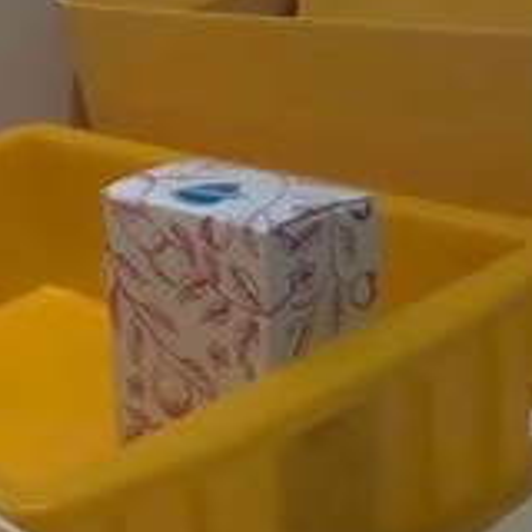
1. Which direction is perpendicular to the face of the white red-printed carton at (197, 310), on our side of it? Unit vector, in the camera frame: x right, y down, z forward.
[-0.69, 0.31, -0.66]
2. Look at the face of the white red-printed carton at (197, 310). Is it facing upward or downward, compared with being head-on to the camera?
Down
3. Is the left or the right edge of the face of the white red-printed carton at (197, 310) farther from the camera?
Left
